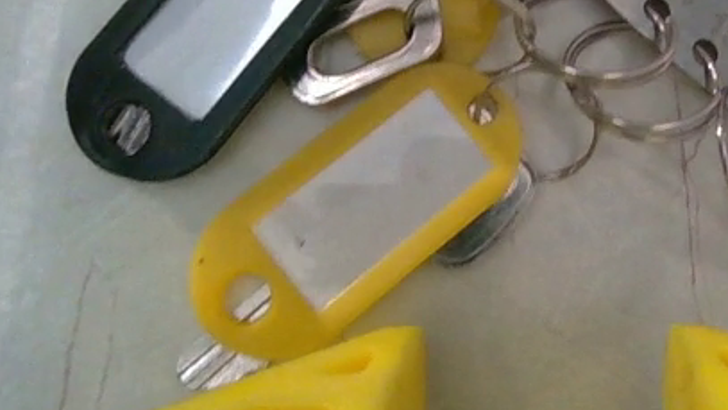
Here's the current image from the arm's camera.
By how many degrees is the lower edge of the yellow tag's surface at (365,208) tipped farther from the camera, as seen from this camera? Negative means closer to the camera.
-1
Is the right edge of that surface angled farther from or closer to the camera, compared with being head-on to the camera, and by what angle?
closer by 5°
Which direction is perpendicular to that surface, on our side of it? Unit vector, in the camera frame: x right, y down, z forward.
[-0.10, -0.02, -1.00]
